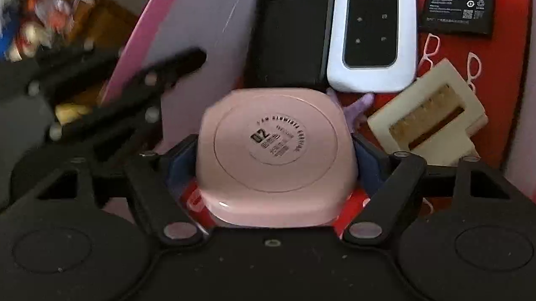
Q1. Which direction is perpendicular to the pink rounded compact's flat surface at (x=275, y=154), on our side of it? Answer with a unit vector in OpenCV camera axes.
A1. (-0.04, -0.48, -0.87)

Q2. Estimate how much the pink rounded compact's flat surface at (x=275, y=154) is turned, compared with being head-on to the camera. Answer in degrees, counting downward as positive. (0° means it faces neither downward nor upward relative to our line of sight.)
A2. -28

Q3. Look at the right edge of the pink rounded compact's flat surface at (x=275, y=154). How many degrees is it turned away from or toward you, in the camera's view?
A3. 1° toward me

